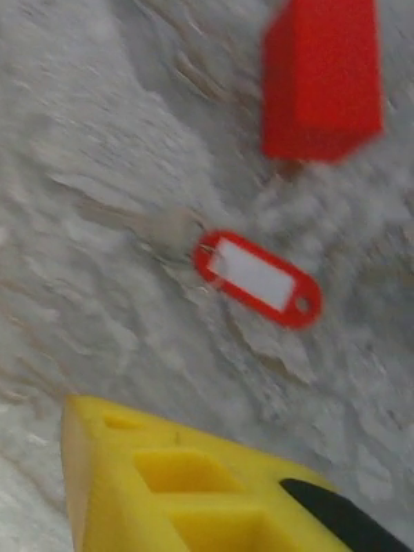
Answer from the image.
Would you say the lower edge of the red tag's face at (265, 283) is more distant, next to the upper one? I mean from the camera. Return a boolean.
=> false
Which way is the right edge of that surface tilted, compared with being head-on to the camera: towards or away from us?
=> away
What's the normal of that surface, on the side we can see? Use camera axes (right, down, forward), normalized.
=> [0.36, -0.19, -0.91]
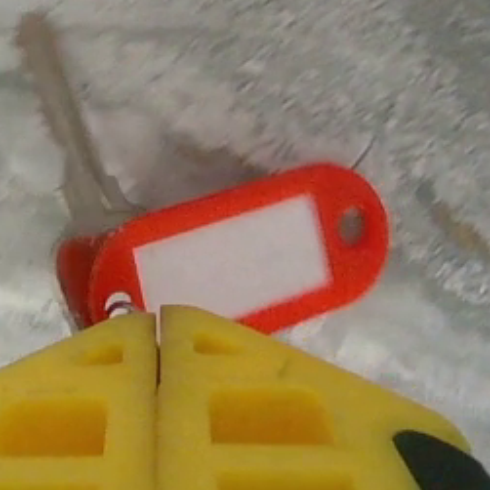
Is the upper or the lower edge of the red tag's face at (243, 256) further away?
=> lower
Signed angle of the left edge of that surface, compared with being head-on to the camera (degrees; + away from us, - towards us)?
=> -19
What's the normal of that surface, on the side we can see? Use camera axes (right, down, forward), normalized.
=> [0.32, 0.14, -0.94]
